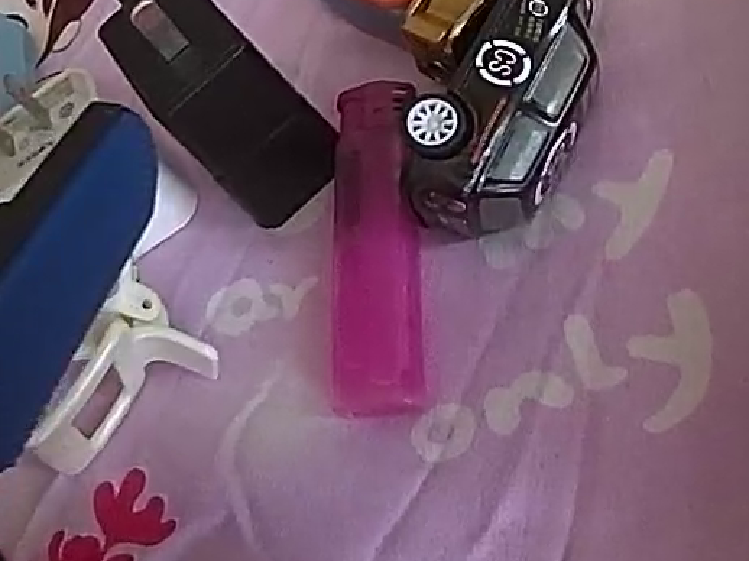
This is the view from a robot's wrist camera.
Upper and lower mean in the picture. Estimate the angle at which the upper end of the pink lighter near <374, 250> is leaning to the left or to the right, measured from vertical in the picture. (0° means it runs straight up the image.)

to the left by 2°

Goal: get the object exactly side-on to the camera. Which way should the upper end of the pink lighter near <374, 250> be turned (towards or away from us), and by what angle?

turn it towards us by 23°

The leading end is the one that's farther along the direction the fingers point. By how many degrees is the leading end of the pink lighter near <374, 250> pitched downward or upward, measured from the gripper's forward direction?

upward by 27°

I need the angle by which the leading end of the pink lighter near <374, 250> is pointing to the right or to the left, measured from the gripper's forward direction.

to the left by 7°

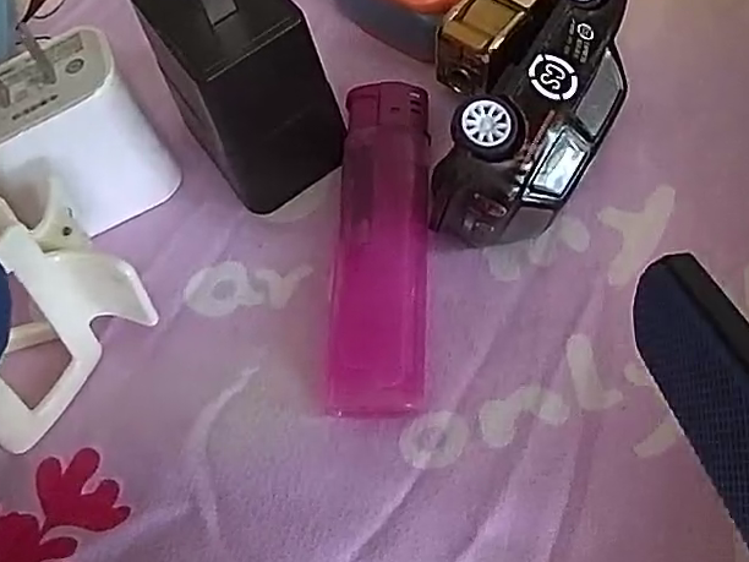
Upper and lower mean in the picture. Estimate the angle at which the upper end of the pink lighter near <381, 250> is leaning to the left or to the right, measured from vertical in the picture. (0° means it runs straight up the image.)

to the right by 4°

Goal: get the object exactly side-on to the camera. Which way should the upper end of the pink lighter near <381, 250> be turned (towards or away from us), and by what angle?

turn it towards us by 25°

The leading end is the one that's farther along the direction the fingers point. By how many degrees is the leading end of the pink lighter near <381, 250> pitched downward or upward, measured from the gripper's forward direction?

upward by 35°

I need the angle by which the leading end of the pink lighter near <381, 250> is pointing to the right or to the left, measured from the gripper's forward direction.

to the right by 8°

